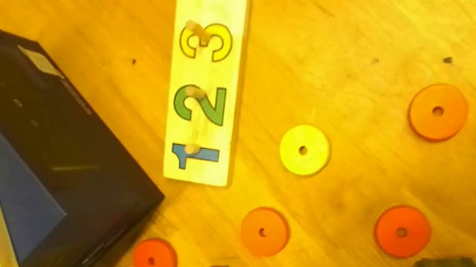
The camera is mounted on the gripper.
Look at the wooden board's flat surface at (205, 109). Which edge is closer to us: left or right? Right
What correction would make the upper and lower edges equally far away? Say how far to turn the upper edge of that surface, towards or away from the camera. Turn it towards the camera by 5°
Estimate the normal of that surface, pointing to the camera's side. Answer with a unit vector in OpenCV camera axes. [-0.31, -0.03, -0.95]
